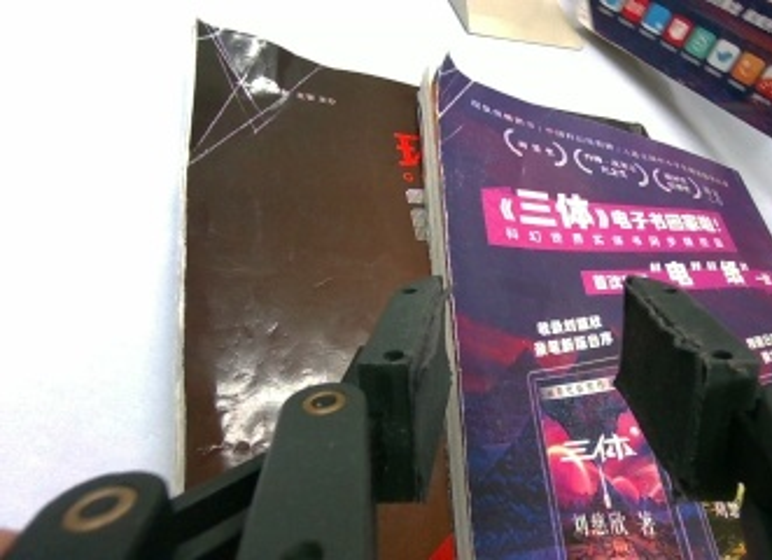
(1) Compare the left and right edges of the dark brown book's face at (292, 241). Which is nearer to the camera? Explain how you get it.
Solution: Normal (right, down, forward): [0.27, -0.51, -0.82]
Result: The left edge
